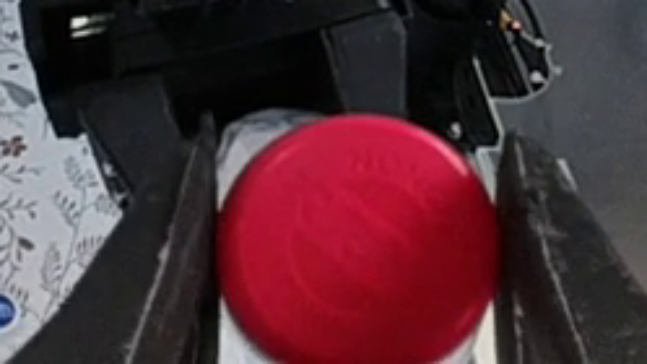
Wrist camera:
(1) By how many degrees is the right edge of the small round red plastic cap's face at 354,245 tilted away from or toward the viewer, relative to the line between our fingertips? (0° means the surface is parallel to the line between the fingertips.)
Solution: Away by 8 degrees.
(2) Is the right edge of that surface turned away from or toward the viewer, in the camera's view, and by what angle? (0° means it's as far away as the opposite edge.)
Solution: Away by 8 degrees.
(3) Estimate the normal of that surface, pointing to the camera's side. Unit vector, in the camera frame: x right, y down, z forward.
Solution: x=0.10, y=-0.01, z=-1.00
